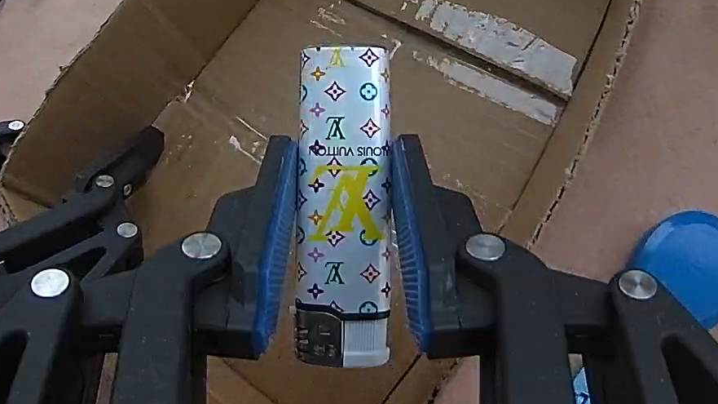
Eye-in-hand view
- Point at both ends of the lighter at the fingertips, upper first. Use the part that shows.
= [345, 46] and [345, 366]
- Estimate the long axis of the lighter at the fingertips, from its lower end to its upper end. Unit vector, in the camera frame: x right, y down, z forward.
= (-0.01, -1.00, 0.06)
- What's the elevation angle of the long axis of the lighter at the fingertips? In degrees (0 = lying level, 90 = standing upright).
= 9°
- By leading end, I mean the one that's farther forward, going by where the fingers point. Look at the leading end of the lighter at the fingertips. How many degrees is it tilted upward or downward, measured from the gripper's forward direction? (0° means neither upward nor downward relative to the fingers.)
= 51° up
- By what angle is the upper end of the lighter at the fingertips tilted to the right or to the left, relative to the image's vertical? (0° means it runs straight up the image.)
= 0°
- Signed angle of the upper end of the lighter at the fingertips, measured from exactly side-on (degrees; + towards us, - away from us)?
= -3
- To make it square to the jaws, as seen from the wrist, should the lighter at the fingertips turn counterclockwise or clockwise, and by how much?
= 0°
